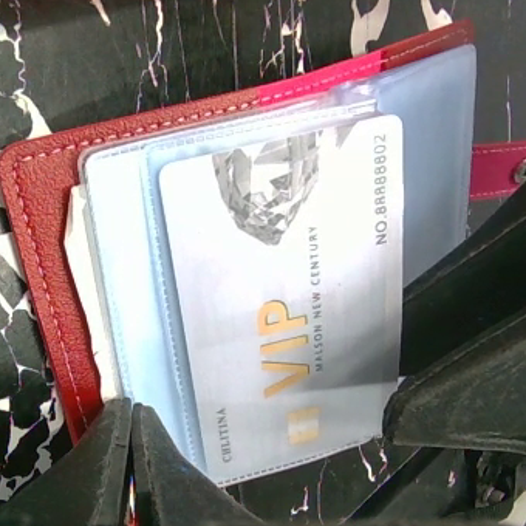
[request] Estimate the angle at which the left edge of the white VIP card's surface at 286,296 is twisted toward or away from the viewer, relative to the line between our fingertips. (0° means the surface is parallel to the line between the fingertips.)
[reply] Toward by 11 degrees.
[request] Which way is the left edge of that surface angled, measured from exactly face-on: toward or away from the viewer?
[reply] Toward.
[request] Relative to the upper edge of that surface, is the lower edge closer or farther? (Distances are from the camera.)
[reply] Farther.
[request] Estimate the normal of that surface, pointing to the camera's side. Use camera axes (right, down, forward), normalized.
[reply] [0.36, 0.33, -0.87]
